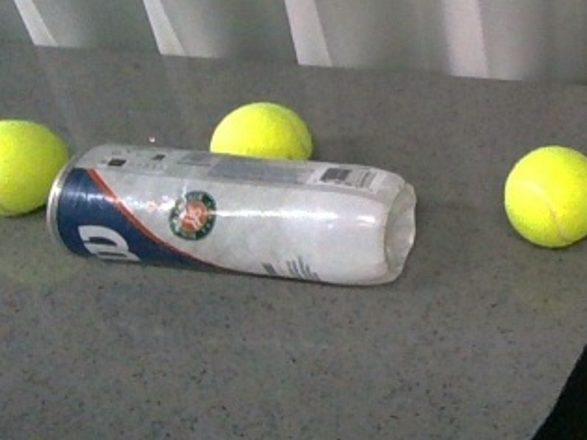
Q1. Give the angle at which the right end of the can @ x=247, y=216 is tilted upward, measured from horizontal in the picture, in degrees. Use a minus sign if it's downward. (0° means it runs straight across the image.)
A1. -5

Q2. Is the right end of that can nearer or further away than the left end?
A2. nearer

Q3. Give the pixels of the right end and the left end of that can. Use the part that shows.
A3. x=415, y=232 and x=49, y=198

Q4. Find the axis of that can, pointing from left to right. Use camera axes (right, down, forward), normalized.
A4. (0.88, 0.12, -0.46)

